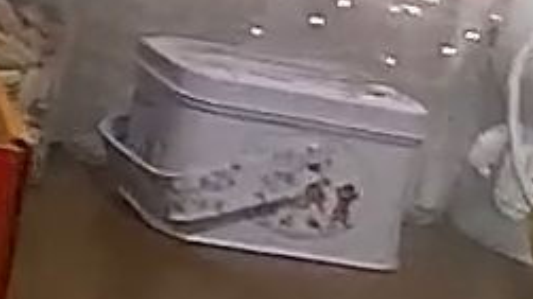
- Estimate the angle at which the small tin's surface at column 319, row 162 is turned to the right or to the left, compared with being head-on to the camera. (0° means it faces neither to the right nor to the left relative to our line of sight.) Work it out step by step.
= Normal (right, down, forward): x=0.37, y=0.21, z=-0.90
Result: Right by 24°.
